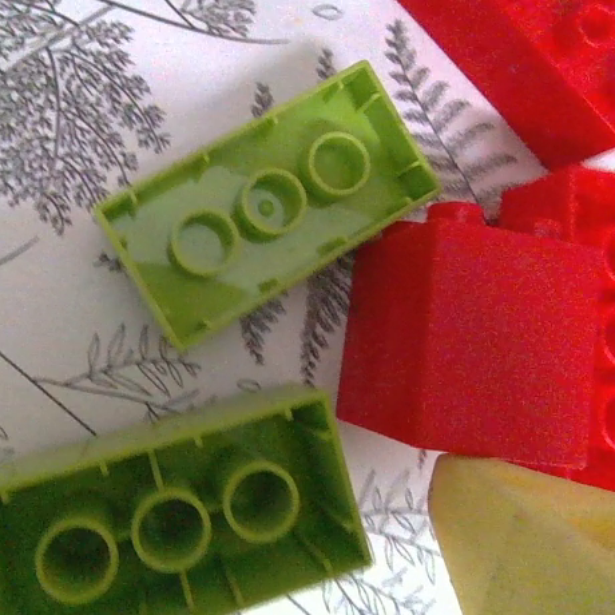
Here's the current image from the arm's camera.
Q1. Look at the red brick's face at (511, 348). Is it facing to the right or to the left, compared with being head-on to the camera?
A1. right

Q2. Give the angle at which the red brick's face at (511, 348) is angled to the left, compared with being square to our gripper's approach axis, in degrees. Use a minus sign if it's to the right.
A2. -8

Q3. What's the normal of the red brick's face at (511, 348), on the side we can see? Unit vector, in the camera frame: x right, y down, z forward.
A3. (0.32, -0.06, -0.94)

